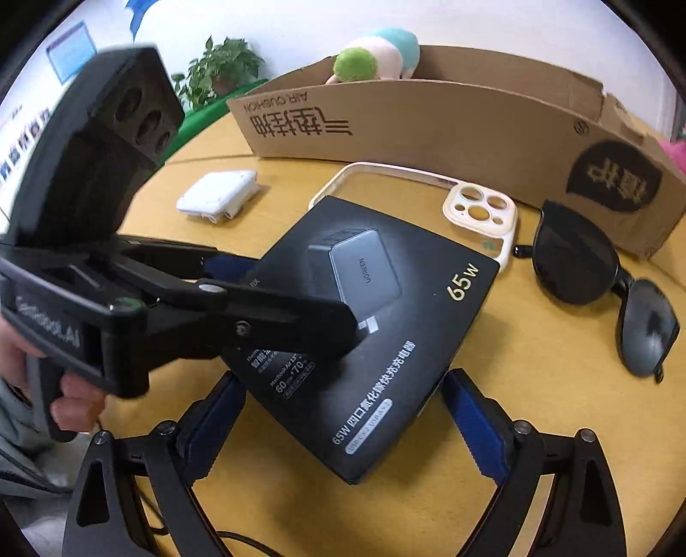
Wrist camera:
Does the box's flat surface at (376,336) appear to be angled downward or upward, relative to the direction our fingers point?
up
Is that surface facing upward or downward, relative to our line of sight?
up
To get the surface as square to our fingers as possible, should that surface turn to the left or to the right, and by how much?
turn it right by 16 deg
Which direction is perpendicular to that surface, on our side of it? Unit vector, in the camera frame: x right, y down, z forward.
[-0.21, -0.51, -0.84]
